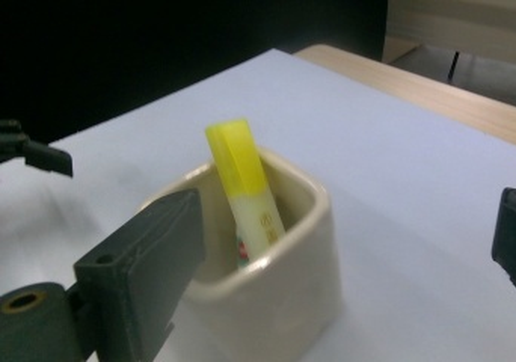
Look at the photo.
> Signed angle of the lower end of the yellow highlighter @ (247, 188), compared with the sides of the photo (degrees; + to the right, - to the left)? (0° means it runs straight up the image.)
18
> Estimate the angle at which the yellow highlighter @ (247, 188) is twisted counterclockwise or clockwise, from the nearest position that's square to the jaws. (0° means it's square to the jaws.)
15 degrees counterclockwise.
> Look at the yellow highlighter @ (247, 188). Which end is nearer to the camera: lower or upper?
The upper end.
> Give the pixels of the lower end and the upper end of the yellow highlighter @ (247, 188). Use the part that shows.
(268, 254) and (226, 121)
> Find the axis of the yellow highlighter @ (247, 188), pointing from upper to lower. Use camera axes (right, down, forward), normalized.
x=0.29, y=0.95, z=0.15
